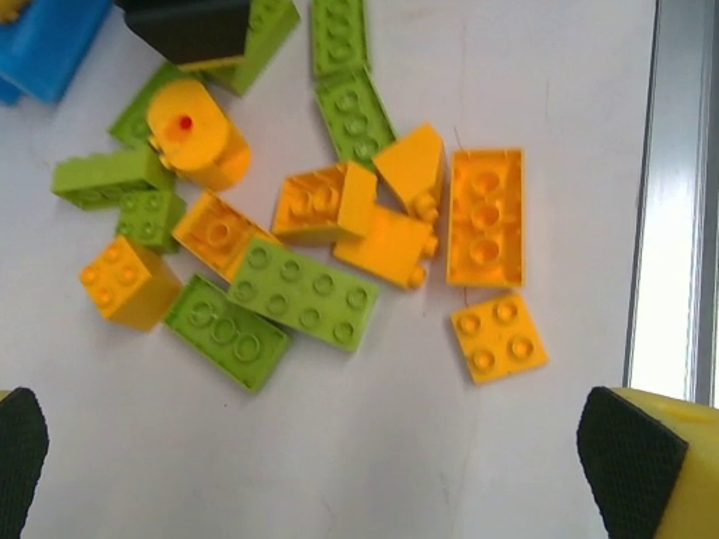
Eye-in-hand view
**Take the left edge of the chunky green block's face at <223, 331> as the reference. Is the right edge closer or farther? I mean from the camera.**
Closer

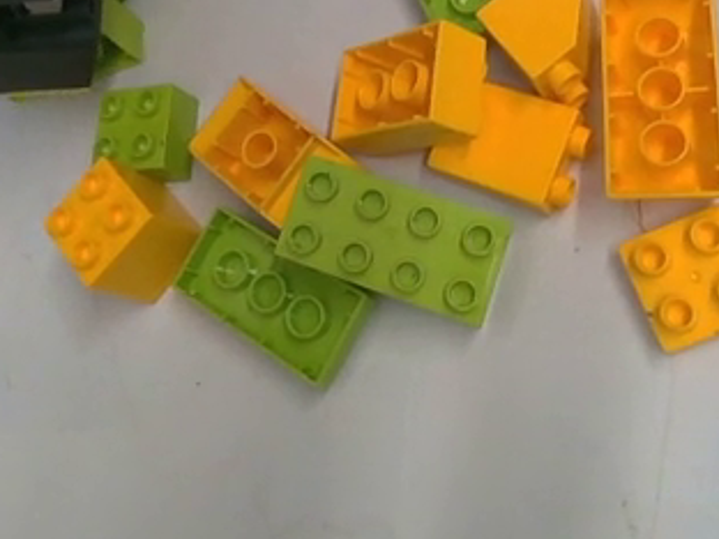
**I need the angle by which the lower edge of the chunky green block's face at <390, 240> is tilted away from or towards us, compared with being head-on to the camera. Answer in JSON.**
{"direction": "away", "degrees": 1}

